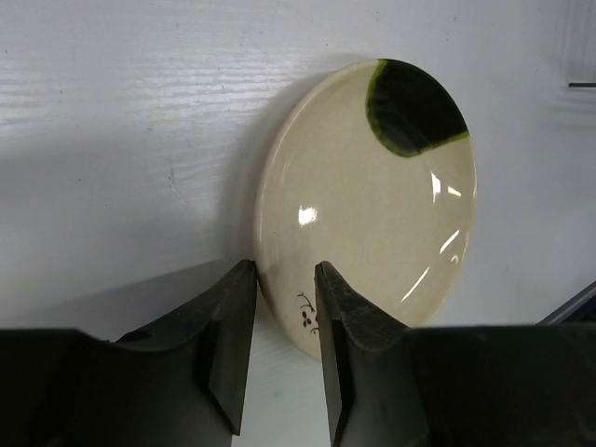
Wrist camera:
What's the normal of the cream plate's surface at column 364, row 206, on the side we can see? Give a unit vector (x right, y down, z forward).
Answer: (0.54, 0.18, -0.83)
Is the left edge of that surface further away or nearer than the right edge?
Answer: nearer
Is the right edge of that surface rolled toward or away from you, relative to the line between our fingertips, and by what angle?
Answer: 33 degrees away
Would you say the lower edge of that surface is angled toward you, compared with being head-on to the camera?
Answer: no
